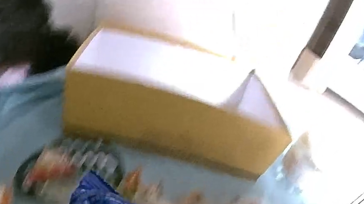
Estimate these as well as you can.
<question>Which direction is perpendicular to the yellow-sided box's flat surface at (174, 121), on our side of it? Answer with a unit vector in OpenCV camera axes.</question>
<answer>[0.01, 0.56, -0.83]</answer>
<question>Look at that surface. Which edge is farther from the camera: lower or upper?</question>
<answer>the lower edge</answer>
